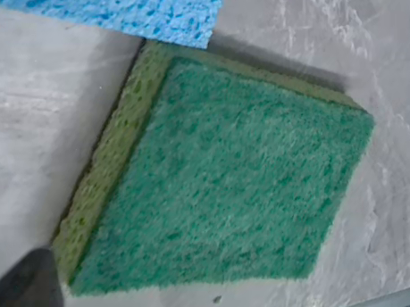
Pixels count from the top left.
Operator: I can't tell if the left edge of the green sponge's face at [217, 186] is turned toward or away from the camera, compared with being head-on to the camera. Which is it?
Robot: toward the camera
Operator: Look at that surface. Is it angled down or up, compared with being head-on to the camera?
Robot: down
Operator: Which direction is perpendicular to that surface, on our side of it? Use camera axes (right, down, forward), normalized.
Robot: x=0.58, y=0.48, z=-0.66
